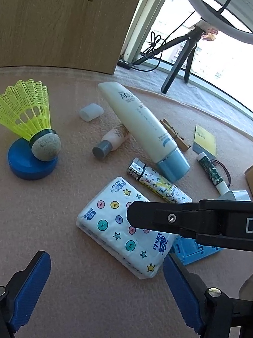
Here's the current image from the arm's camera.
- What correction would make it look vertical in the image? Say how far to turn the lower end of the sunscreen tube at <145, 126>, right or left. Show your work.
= Ends: lower <181, 177>; upper <103, 80>
Result: turn it left by 39°
